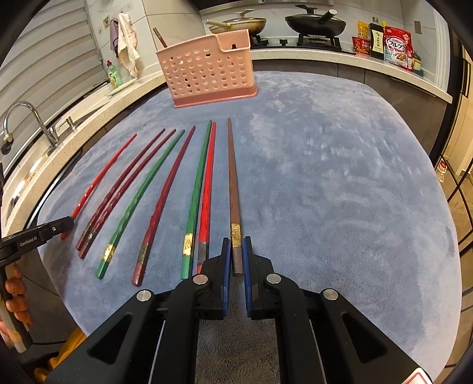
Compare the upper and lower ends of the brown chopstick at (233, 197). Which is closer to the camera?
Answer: The lower end.
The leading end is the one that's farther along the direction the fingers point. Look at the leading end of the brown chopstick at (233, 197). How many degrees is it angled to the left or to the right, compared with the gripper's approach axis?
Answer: To the left by 4 degrees.
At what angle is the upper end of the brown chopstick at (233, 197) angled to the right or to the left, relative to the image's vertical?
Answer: To the left by 3 degrees.
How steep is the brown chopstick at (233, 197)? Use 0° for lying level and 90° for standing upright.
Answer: 3 degrees.
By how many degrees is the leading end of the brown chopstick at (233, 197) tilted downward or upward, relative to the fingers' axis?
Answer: Upward by 33 degrees.
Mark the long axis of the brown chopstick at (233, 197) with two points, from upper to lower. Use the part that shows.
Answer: (229, 118) and (238, 276)
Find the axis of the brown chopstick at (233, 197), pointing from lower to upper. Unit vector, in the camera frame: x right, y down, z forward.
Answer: [-0.05, -0.71, 0.70]
